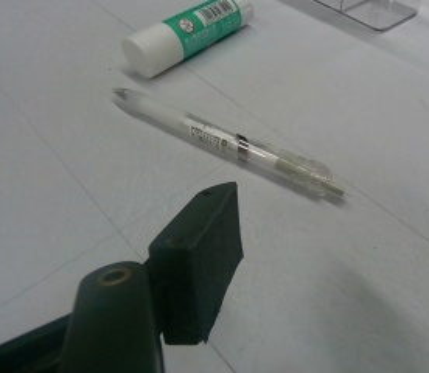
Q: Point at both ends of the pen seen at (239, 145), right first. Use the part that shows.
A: (346, 190) and (112, 93)
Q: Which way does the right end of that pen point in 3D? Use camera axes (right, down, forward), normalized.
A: (0.79, 0.38, -0.49)
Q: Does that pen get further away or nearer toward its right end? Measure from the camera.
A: nearer
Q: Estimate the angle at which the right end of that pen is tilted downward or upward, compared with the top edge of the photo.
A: downward by 23°
